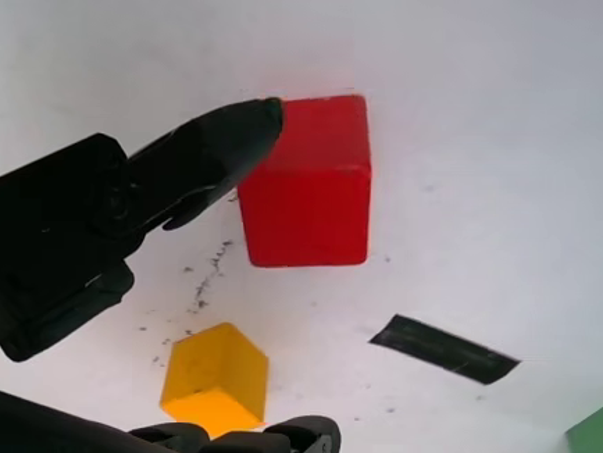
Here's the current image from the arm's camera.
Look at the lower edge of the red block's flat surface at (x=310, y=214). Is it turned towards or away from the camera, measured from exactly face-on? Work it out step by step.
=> Normal (right, down, forward): (-0.04, 0.62, -0.78)
Result: away from the camera
